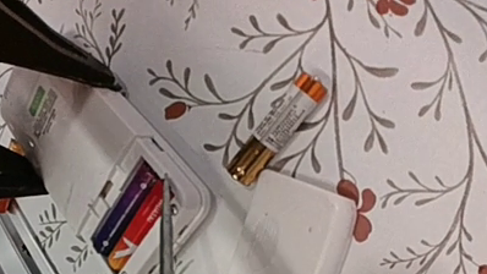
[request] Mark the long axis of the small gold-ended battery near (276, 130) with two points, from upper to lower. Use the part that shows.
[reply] (317, 79) and (236, 180)
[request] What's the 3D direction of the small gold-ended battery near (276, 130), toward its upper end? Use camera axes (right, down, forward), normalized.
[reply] (0.59, -0.78, -0.20)
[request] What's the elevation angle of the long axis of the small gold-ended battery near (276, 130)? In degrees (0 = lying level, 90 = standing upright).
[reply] 3°
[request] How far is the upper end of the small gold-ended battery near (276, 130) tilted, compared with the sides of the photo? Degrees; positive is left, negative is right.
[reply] -39
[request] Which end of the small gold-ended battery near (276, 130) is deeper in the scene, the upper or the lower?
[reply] lower
